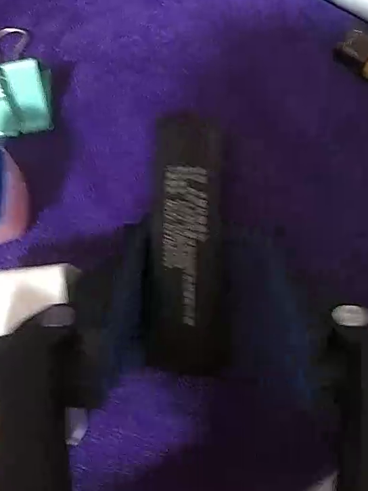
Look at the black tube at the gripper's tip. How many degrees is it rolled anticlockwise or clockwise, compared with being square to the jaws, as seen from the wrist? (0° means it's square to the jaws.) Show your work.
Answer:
Ends: upper (190, 113); lower (183, 375)
Axis, lower to upper (right, down, forward): x=0.03, y=-0.99, z=0.17
Fingers: x=0.03, y=-0.51, z=0.86
Result: 1° clockwise
